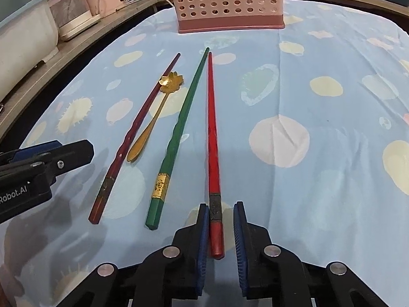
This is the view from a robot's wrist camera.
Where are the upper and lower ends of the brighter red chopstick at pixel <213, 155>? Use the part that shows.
<209, 52> and <217, 259>
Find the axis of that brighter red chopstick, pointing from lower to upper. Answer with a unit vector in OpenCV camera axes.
[-0.01, -0.77, 0.63]
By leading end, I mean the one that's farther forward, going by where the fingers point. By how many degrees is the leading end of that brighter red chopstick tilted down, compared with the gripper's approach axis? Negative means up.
-37
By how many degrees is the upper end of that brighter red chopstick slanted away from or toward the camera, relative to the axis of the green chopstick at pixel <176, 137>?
away by 2°
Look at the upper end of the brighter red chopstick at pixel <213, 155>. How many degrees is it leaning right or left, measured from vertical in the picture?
left by 2°
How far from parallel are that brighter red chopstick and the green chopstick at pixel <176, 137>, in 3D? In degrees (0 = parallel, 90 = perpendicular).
9°
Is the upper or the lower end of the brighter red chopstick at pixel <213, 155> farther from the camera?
upper
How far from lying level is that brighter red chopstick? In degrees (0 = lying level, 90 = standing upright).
1°
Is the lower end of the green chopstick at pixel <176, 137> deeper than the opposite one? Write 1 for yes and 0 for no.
0
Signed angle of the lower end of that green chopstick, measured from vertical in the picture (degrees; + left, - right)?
18
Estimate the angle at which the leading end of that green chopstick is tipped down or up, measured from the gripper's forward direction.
up by 38°
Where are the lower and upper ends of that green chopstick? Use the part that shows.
<150, 229> and <208, 47>
